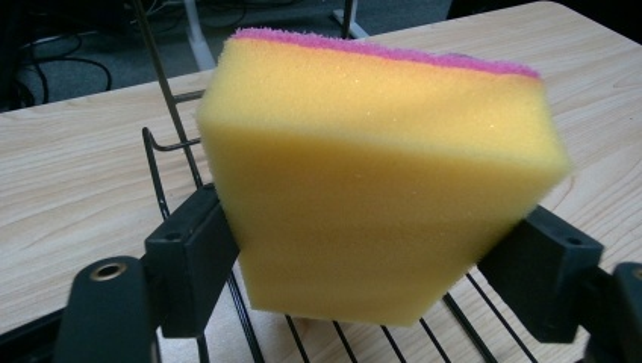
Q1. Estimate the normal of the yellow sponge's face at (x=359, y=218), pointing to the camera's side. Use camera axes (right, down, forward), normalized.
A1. [-0.10, 0.77, -0.62]

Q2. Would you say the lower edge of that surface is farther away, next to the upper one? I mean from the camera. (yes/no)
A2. yes

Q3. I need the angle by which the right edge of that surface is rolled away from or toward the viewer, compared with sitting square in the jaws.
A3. 6° toward

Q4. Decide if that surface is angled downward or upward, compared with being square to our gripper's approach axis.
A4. down

